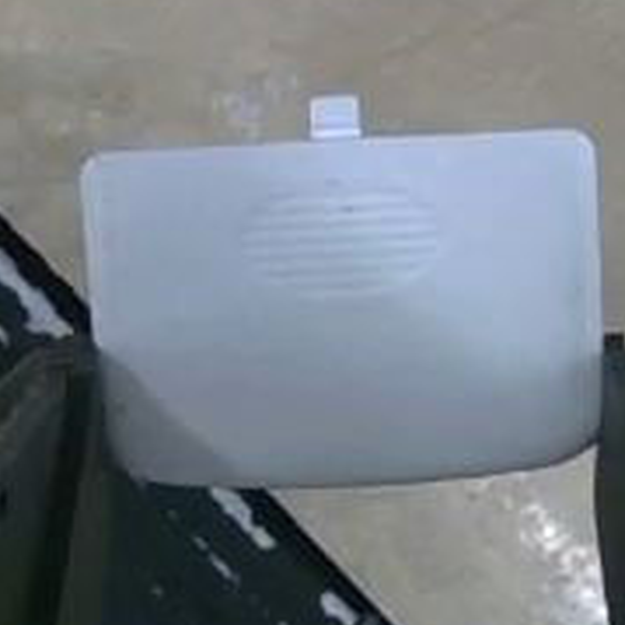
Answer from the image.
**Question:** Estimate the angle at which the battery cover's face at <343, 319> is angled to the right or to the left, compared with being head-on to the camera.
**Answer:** Left by 2 degrees

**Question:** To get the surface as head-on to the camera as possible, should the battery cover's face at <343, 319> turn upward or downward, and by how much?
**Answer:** Turn it up by 15 degrees

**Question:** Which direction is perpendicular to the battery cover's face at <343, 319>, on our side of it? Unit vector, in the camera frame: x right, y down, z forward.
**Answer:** x=-0.05, y=0.26, z=-0.96

